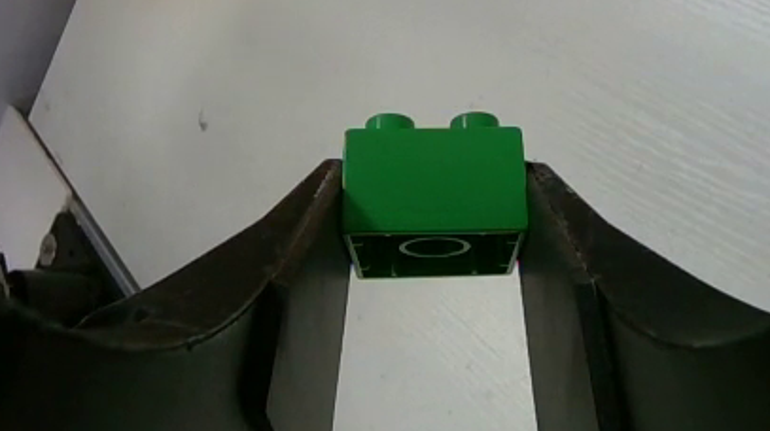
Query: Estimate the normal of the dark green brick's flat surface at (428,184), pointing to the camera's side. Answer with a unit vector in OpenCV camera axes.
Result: x=-0.08, y=-0.25, z=-0.96
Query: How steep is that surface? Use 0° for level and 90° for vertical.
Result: 39 degrees
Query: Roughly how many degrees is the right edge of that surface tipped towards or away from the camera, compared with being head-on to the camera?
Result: 2 degrees towards the camera
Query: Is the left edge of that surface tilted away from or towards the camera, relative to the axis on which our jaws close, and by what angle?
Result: 0 degrees
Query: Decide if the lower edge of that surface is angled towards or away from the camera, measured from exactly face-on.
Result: Towards the camera
